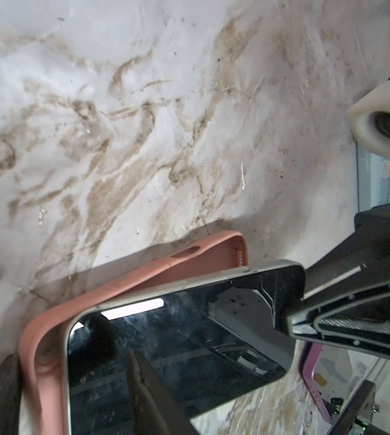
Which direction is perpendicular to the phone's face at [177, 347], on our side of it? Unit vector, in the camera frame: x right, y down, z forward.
[0.74, 0.11, -0.66]
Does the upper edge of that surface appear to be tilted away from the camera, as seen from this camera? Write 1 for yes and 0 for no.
0
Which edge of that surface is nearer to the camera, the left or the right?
left
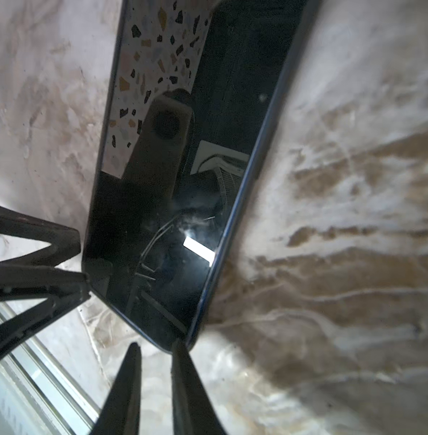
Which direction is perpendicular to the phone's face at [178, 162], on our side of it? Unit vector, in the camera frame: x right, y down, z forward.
[-0.35, 0.14, -0.93]
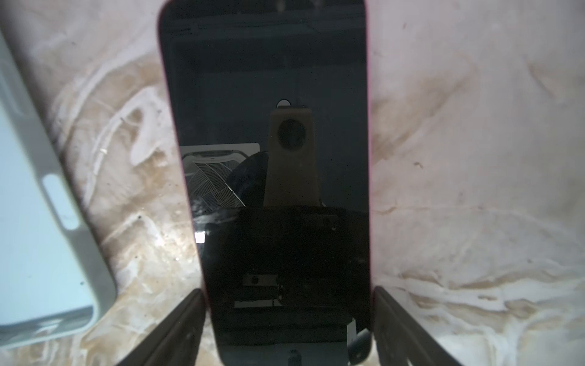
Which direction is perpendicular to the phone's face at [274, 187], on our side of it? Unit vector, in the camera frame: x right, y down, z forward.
[0.01, 0.16, -0.99]
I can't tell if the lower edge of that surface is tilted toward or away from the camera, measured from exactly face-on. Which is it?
away
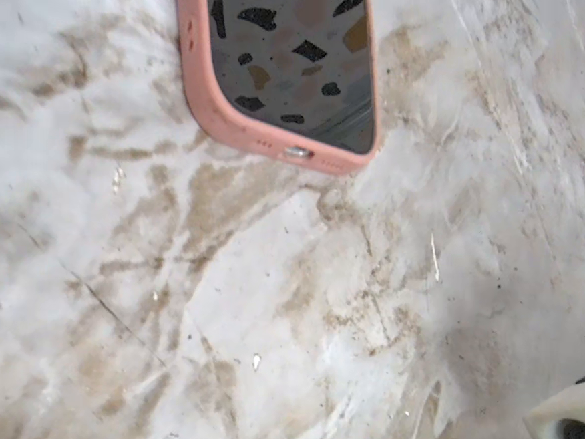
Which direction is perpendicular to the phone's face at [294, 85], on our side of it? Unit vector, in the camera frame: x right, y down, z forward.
[0.72, -0.33, -0.61]
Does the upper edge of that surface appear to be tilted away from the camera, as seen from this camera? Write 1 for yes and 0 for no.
1
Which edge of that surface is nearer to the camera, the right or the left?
left
